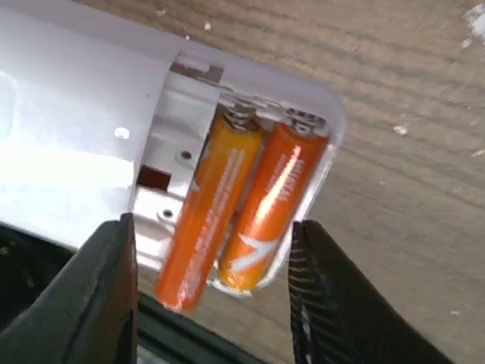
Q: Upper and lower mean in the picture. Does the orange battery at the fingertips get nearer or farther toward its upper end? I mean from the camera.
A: Nearer
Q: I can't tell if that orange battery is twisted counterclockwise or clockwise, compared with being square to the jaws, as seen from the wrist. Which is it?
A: Clockwise
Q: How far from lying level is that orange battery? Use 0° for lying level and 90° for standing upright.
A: 16°
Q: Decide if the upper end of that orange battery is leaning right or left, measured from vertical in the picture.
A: Right
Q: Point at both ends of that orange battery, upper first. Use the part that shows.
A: column 248, row 106 and column 170, row 309
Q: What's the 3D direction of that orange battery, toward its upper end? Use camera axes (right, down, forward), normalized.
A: (0.34, -0.82, -0.46)
